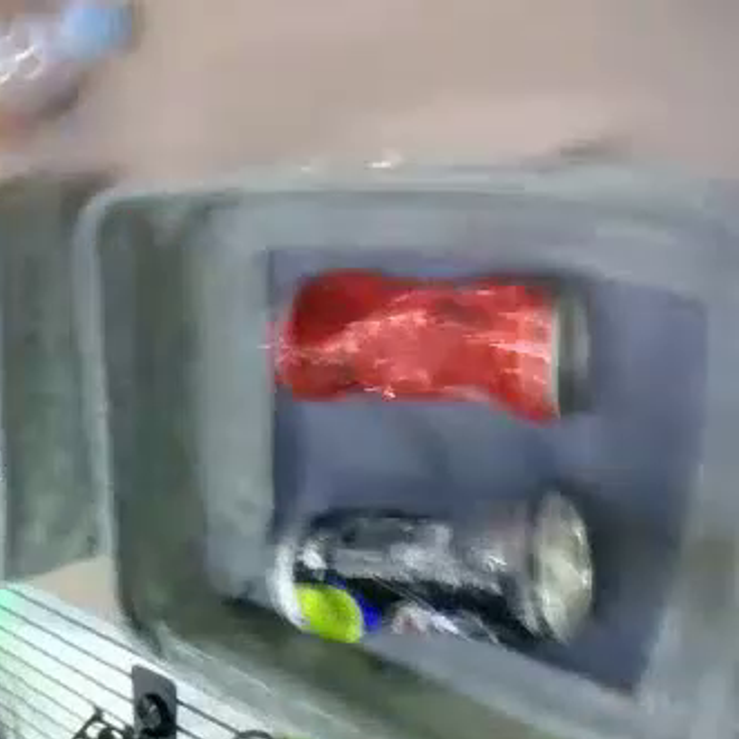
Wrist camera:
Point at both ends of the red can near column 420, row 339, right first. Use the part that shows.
column 561, row 353 and column 277, row 330

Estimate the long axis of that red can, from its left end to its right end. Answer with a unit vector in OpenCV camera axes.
[0.85, 0.07, -0.52]

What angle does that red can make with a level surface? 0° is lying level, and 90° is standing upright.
4 deg

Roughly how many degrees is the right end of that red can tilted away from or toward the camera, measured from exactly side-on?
toward by 29 deg

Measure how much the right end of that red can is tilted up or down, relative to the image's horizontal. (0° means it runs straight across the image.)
down by 4 deg

